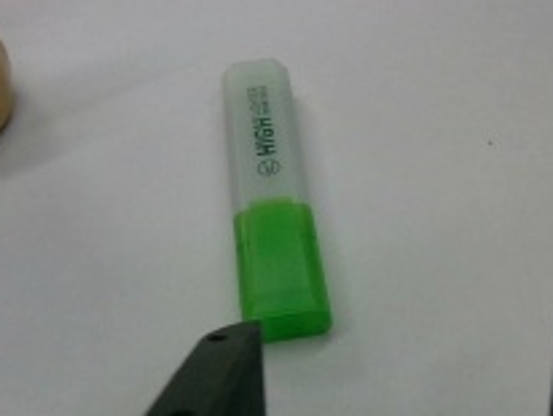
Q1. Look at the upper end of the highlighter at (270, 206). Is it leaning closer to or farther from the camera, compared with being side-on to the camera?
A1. Farther.

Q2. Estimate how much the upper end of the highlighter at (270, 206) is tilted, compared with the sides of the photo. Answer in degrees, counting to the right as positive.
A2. -10

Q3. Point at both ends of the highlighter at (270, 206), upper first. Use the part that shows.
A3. (246, 62) and (293, 338)

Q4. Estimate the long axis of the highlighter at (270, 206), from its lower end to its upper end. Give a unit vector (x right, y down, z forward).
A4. [-0.11, -0.68, 0.72]

